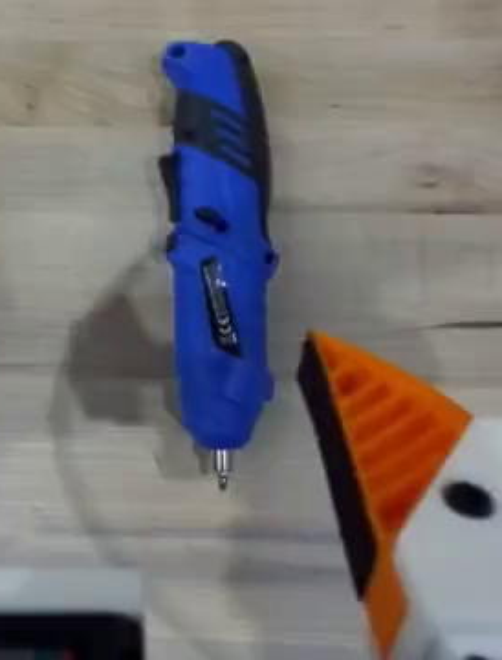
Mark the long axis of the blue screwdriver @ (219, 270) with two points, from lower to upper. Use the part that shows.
(224, 490) and (214, 39)
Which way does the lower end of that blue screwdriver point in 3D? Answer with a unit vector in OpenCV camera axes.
x=0.02, y=1.00, z=0.01
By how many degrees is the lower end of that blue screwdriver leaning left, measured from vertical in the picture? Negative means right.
-1
